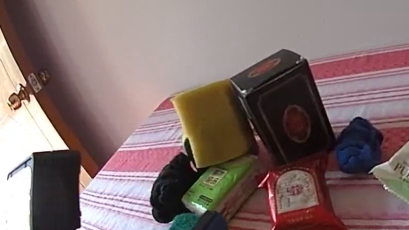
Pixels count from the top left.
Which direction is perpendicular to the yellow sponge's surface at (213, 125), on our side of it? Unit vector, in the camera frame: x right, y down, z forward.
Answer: [-0.33, 0.22, -0.92]
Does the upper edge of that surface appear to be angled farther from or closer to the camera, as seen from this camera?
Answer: closer
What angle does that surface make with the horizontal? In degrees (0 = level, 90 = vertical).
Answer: 73 degrees
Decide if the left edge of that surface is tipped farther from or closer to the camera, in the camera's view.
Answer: farther
